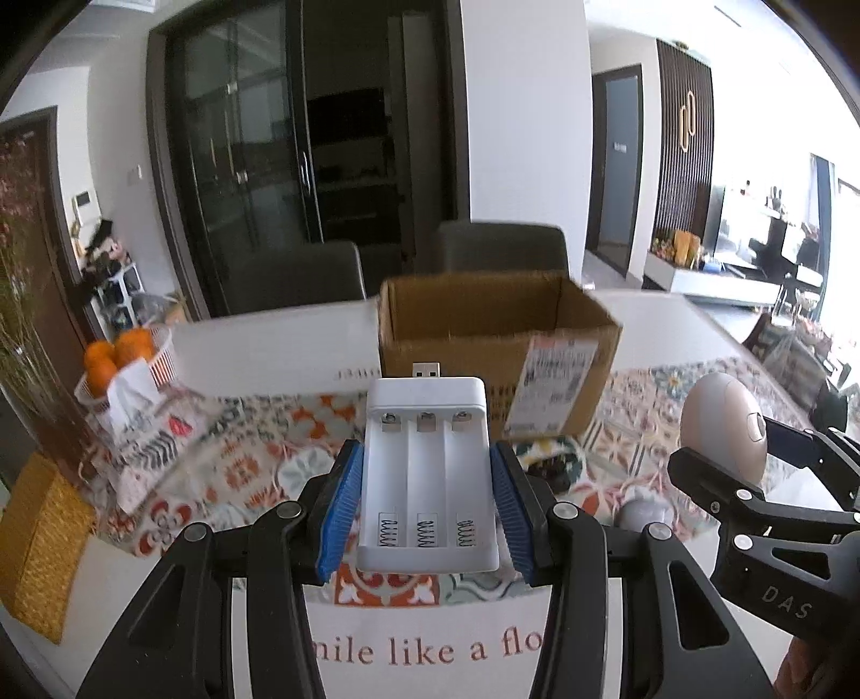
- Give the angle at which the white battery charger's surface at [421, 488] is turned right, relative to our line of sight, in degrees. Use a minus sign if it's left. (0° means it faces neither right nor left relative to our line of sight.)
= -1
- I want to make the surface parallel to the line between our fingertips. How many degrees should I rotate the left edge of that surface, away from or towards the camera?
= Turn it 2° towards the camera.
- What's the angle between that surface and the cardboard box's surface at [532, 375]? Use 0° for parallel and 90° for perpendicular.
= 74°.
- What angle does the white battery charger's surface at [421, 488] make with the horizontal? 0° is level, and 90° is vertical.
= 15°.
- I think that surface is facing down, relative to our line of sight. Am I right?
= No.
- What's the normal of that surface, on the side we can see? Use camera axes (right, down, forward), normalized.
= [0.00, -0.65, -0.76]
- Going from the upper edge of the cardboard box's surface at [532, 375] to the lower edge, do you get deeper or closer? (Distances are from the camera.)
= Deeper.
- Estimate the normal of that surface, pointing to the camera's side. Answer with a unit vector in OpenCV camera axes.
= [0.04, 0.55, -0.83]
